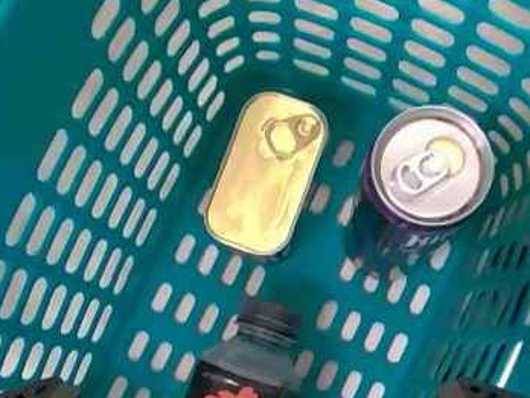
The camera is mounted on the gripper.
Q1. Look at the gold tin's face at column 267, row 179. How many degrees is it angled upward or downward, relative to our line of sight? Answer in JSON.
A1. {"direction": "up", "degrees": 18}

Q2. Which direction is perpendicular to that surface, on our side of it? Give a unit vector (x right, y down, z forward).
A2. (-0.04, -0.28, -0.96)

